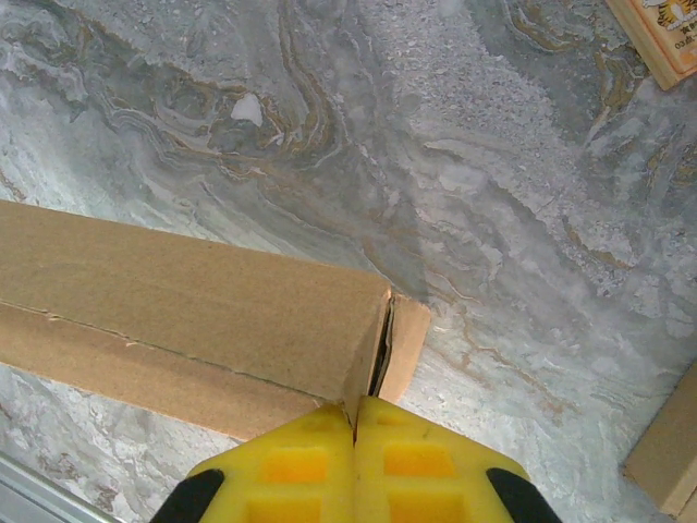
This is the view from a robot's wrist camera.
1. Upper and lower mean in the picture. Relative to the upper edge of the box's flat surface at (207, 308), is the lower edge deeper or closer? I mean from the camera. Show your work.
Normal (right, down, forward): [-0.01, -0.80, -0.60]
Result: closer
